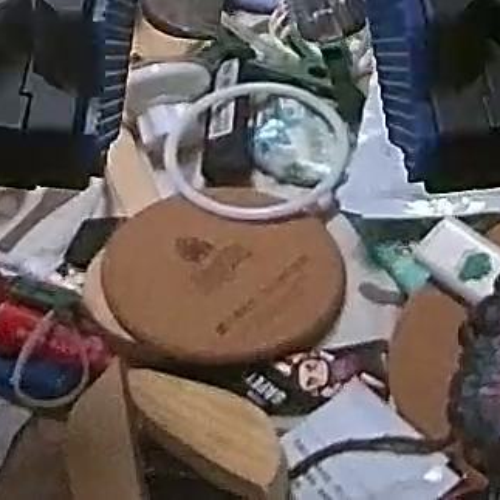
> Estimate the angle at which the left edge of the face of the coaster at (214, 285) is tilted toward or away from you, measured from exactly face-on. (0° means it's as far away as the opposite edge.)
5 degrees away.
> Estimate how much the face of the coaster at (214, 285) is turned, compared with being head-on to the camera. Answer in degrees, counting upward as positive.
35
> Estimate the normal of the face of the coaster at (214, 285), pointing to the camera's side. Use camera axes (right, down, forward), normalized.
(-0.05, -0.60, -0.80)
